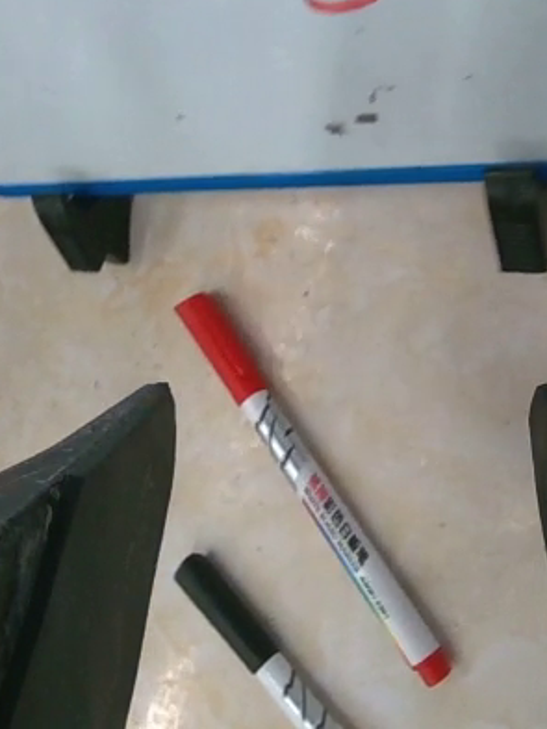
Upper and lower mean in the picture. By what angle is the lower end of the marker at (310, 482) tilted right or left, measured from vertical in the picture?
Right by 34 degrees.
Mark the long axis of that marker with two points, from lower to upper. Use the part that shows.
(442, 680) and (187, 298)
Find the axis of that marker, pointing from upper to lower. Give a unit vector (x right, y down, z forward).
x=0.55, y=0.81, z=-0.23
